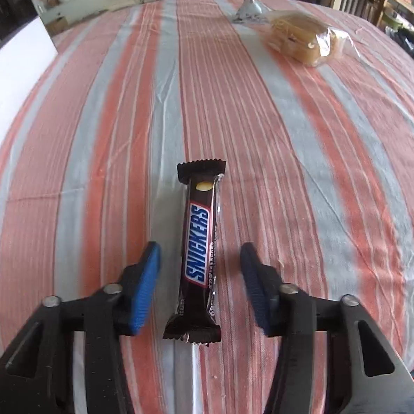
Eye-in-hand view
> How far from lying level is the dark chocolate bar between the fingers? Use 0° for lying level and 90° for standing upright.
1 deg
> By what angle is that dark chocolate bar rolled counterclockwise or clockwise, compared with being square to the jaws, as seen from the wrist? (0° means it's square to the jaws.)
3 deg clockwise
